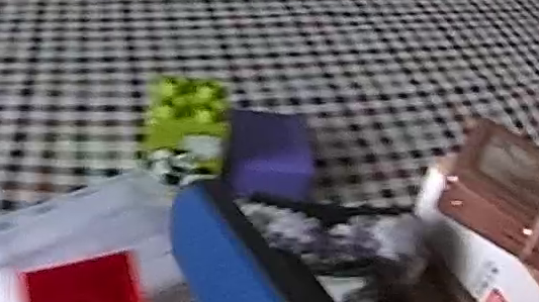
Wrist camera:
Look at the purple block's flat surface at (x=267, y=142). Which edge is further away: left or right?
the right edge
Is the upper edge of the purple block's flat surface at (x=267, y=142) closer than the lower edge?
no
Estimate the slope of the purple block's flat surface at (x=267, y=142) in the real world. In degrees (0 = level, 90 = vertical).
0 degrees
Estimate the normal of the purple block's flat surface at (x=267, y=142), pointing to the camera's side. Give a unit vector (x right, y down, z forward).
[0.18, -0.76, -0.62]
